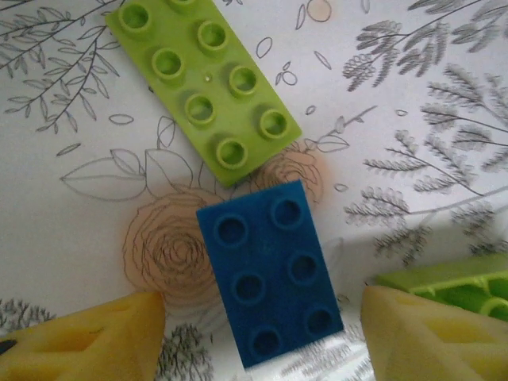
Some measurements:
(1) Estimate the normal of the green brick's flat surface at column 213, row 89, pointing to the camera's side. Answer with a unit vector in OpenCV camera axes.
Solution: x=0.10, y=0.01, z=-1.00
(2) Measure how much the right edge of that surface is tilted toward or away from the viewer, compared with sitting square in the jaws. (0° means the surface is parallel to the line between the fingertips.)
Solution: away by 7°
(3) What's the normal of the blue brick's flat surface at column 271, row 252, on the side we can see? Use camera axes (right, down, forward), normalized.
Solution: x=0.12, y=-0.07, z=-0.99
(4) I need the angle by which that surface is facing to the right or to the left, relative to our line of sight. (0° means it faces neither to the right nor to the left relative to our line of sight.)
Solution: right by 10°
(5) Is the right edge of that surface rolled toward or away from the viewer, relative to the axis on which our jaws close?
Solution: away
